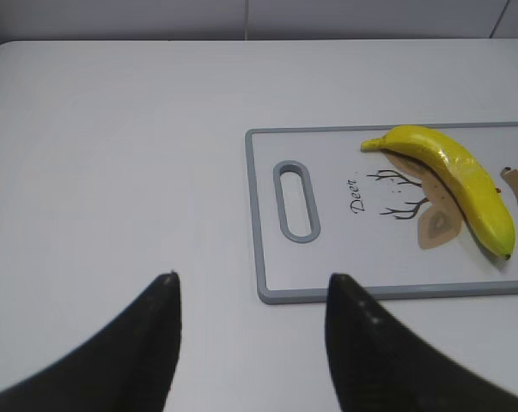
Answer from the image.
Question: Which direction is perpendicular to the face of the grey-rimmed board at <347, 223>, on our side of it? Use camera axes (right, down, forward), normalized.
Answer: (0.02, -0.64, -0.77)

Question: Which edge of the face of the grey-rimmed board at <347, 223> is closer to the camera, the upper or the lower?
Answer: The lower edge.

